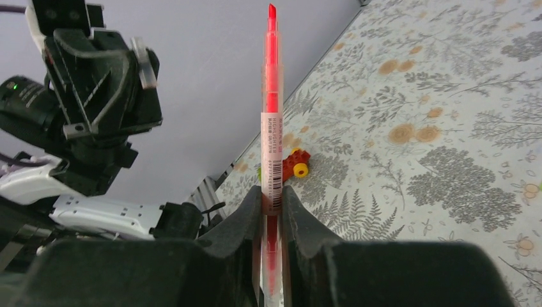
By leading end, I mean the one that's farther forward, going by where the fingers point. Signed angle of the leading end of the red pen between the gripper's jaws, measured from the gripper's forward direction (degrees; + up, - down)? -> 48
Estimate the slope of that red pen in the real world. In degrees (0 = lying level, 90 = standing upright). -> 37 degrees.
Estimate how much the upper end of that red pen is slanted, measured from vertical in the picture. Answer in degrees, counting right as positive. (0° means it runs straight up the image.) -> 1
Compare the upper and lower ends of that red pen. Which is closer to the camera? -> The upper end.
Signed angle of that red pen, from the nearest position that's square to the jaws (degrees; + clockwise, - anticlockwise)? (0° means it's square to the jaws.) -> 1
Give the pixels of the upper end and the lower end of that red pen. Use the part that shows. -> 273,4 and 270,306
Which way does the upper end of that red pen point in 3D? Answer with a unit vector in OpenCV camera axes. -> (0.01, -0.99, -0.14)
